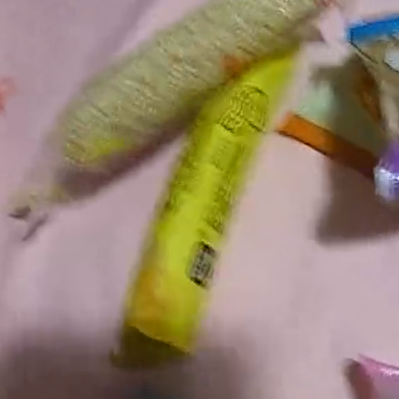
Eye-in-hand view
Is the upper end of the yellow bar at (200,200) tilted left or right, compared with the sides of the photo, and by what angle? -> 23 deg right
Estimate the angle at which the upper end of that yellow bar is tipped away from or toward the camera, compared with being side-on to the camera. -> 24 deg away from the camera
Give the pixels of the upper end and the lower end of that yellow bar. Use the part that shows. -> (280,43) and (141,367)
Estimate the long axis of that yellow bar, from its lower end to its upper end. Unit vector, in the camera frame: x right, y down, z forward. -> [0.36, -0.85, 0.38]
